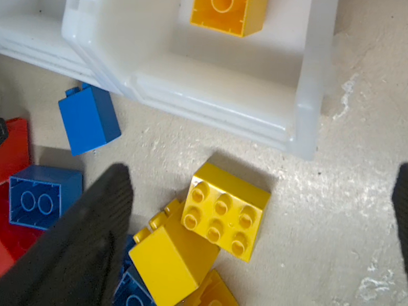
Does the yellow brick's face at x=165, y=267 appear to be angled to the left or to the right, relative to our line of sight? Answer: Left.
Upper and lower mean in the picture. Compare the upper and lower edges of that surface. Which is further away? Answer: Lower.
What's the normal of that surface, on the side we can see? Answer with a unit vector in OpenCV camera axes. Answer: x=-0.45, y=0.33, z=-0.83
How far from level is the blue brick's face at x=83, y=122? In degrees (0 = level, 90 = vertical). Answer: 1 deg.
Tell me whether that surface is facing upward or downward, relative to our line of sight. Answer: Down.
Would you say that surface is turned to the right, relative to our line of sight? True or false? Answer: False.
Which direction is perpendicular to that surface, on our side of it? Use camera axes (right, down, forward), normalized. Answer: x=-0.42, y=0.36, z=-0.84
